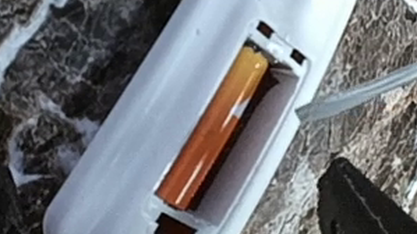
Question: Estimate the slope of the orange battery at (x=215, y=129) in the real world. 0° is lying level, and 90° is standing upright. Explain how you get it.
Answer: Ends: upper (x=258, y=51); lower (x=169, y=205)
Axis, lower to upper (right, down, forward): [0.49, -0.86, 0.16]
Up: [0.50, 0.16, -0.85]
Result: 1 deg.

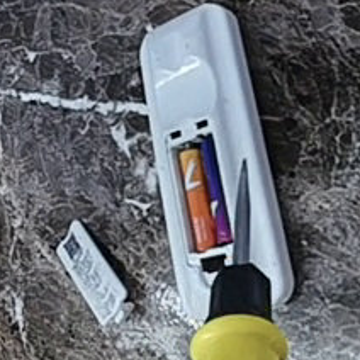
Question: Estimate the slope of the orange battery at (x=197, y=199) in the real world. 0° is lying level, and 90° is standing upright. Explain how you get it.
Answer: Ends: upper (x=188, y=148); lower (x=207, y=251)
Axis, lower to upper (right, down, forward): [-0.18, -0.96, 0.21]
Up: [-0.59, -0.09, -0.80]
Result: 1 deg.

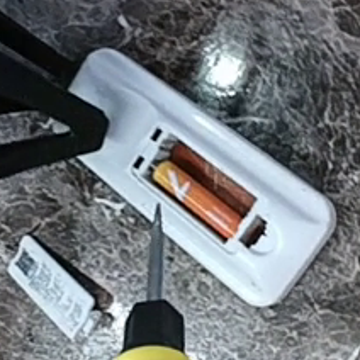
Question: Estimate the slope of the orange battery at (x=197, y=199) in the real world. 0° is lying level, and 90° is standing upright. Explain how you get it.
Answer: Ends: left (x=157, y=166); right (x=237, y=231)
Axis, right to left (right, down, forward): [-0.70, -0.57, 0.42]
Up: [-0.43, -0.08, -0.90]
Result: 1 deg.

